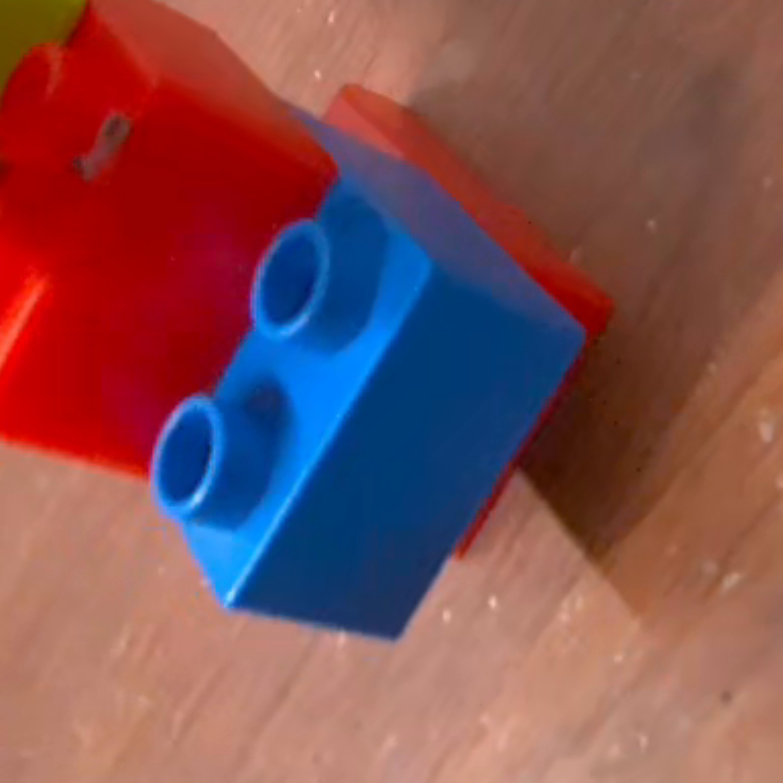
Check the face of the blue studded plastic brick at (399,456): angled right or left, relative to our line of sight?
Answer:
right
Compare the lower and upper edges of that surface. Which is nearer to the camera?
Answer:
upper
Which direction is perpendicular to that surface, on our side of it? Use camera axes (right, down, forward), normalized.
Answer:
[0.44, 0.50, -0.74]
